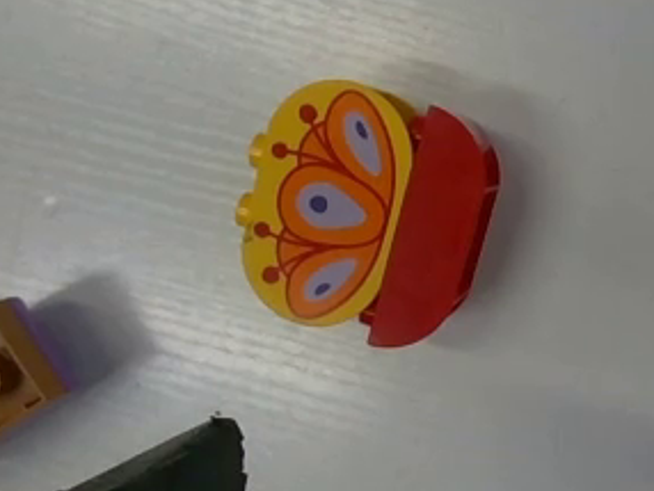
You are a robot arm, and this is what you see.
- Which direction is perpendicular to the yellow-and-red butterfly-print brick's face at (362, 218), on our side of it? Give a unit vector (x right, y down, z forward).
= (-0.30, 0.09, -0.95)
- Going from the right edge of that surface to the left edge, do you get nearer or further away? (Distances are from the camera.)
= further away
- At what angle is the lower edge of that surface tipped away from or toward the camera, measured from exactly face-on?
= 4 degrees away
